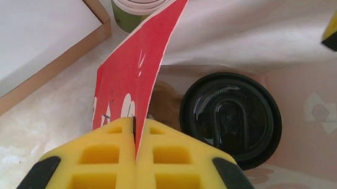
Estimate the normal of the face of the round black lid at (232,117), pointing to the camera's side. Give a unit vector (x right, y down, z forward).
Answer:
x=-0.09, y=-0.15, z=-0.98
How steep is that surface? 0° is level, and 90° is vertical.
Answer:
19°
